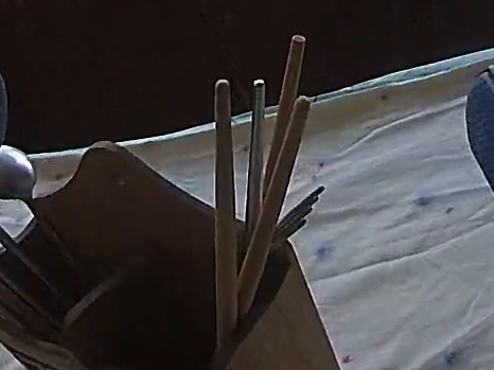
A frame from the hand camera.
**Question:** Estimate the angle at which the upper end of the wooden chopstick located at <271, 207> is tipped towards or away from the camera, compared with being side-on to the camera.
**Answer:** Towards by 30°

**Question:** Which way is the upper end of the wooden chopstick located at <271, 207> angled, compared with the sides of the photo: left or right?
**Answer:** Right

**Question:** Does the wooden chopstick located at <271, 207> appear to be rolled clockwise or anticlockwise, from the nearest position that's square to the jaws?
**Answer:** Clockwise

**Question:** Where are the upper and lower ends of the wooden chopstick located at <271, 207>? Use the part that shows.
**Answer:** <303, 97> and <237, 316>

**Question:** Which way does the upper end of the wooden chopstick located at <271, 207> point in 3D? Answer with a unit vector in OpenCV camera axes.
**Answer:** x=0.23, y=-0.85, z=-0.47

